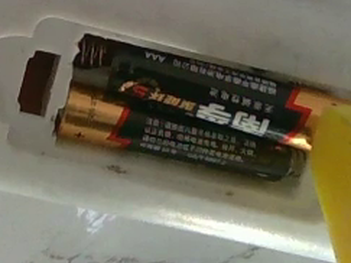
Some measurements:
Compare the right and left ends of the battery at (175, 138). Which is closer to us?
the left end
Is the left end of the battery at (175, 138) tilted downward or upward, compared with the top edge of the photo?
upward
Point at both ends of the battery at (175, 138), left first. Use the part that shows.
(58, 110) and (303, 169)
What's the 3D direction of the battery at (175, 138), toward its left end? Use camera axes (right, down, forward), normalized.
(-0.94, -0.20, -0.28)
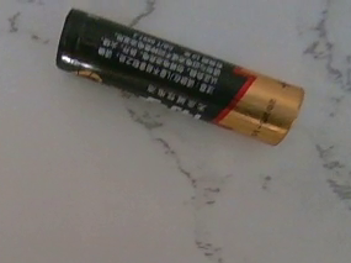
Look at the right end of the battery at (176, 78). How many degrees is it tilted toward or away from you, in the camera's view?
away from me by 1°
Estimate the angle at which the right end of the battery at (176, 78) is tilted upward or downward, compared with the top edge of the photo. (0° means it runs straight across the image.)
downward by 21°
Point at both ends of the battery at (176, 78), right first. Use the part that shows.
(293, 123) and (61, 35)
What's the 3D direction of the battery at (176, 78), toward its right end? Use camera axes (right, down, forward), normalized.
(0.93, 0.37, 0.06)
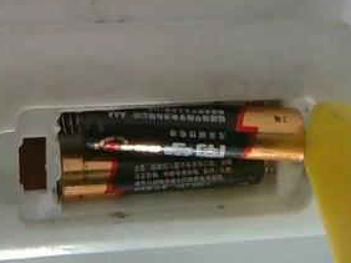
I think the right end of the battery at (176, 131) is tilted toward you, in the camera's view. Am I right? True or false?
false
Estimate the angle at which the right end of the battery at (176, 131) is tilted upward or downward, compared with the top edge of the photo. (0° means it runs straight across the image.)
0°
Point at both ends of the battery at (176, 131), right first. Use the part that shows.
(304, 131) and (57, 131)
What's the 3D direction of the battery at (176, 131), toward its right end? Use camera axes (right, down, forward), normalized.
(0.99, -0.03, 0.15)
